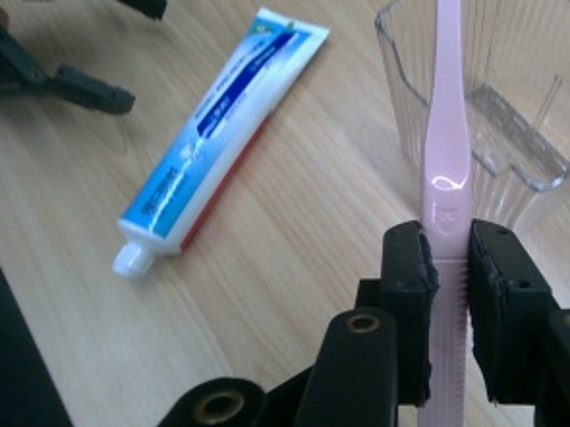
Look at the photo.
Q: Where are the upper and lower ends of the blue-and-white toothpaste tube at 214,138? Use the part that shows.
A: 302,7 and 124,275
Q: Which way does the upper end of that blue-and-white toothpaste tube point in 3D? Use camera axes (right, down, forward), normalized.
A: (0.44, -0.85, 0.29)
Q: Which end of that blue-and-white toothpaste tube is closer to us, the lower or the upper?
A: The lower end.
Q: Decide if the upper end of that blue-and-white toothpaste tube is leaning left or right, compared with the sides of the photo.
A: Right.
